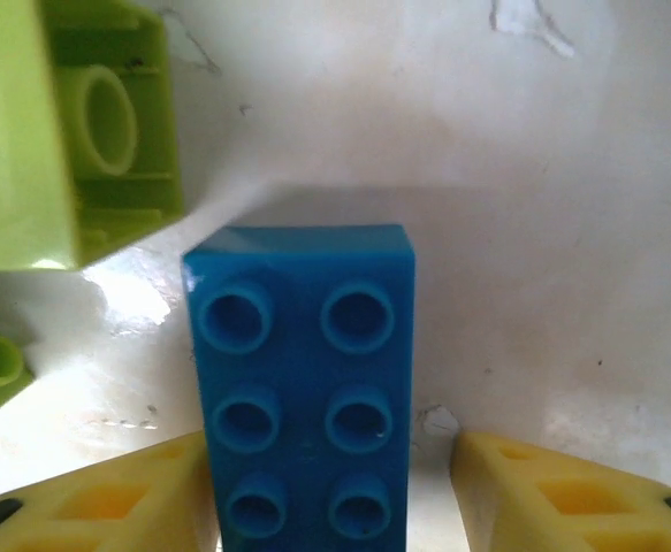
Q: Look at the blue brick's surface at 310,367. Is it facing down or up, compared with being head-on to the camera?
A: down
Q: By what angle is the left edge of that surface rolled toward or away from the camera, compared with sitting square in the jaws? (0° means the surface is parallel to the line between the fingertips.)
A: 1 degree toward the camera
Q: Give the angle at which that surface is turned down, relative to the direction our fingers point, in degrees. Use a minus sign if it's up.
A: -7
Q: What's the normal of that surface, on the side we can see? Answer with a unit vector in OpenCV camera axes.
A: x=0.00, y=0.30, z=-0.95
